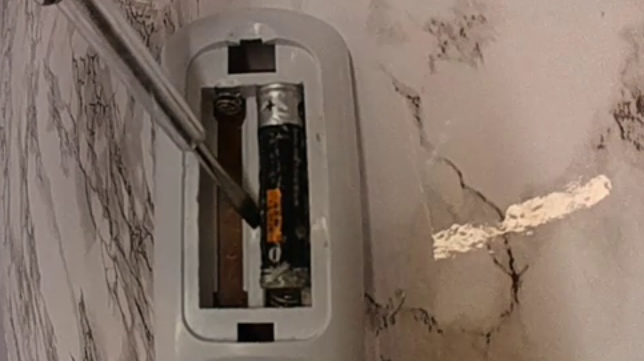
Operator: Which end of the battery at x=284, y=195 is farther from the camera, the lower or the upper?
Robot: the upper end
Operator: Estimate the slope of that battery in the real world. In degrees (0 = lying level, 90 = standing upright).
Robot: 5°
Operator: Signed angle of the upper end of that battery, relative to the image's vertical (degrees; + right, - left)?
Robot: -3
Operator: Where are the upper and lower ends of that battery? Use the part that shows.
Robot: x=277, y=84 and x=289, y=307
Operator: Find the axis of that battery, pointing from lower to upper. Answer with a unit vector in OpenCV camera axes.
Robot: (-0.07, -0.97, 0.21)
